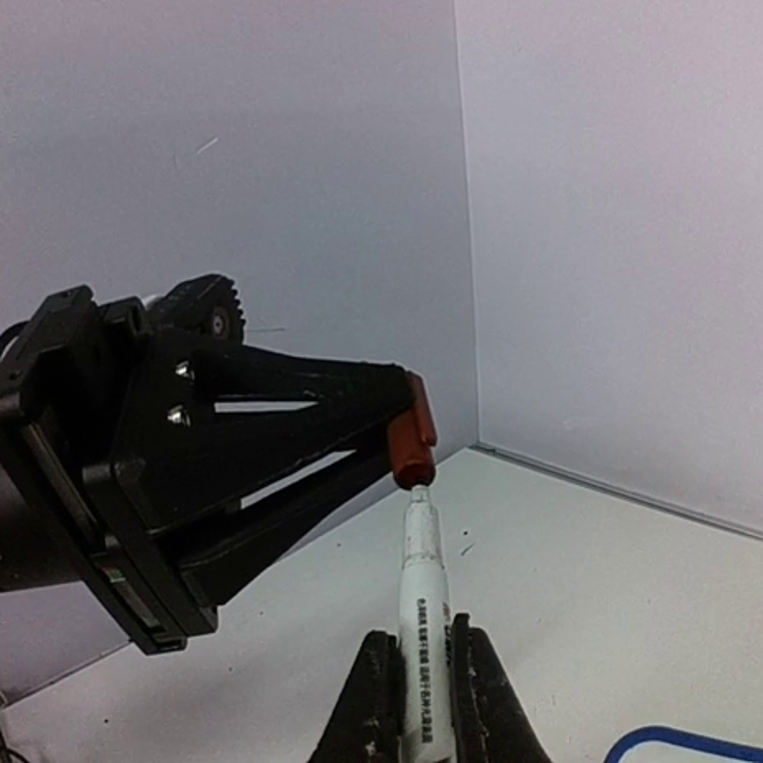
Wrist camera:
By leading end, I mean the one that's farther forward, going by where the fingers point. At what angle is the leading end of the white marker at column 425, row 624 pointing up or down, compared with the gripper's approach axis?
4 degrees down
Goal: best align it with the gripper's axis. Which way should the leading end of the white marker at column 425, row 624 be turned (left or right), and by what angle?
turn it 1 degree right
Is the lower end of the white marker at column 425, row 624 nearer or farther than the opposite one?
nearer
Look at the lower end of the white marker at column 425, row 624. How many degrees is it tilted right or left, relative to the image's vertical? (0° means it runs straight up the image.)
2 degrees right
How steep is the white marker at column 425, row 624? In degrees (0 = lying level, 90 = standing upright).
2 degrees
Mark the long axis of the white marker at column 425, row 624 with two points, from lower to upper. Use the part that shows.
column 430, row 762 and column 420, row 487
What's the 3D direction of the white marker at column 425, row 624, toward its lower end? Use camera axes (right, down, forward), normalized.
(-0.04, 0.40, -0.92)
